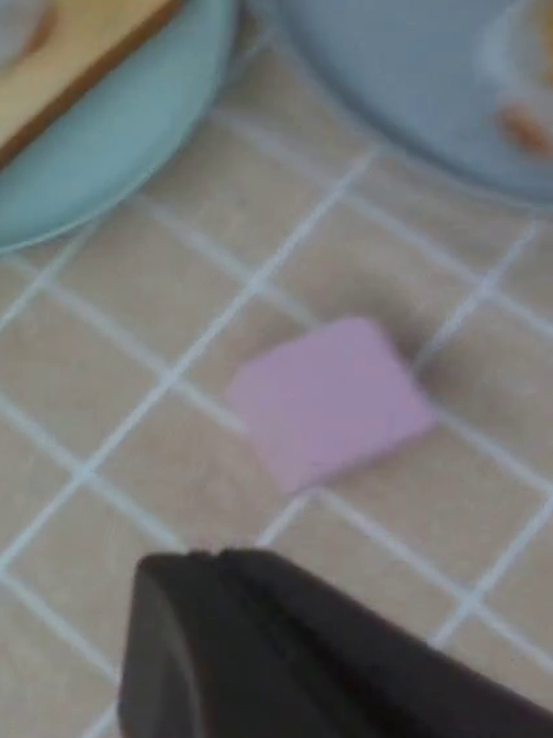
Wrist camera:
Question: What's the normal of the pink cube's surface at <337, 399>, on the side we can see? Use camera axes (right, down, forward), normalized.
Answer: [0.20, -0.29, -0.94]

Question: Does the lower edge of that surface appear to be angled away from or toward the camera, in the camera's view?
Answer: Toward.

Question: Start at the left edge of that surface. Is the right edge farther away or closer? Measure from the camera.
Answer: Farther away.

